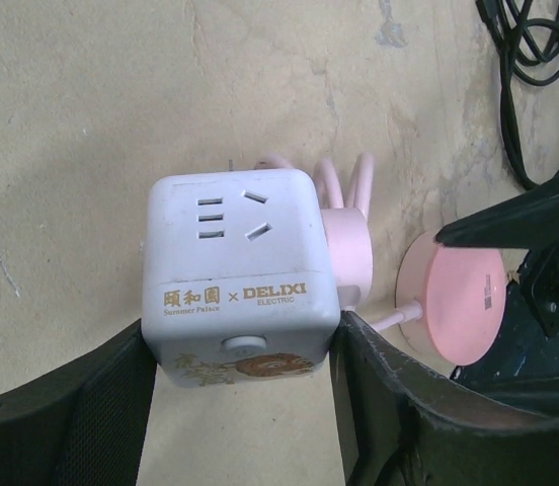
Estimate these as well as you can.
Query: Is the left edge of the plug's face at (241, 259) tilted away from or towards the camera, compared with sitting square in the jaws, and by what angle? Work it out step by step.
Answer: Normal (right, down, forward): (0.04, -0.52, -0.85)
Line between the fingertips: (1.00, 0.01, 0.02)
Result: towards by 1°
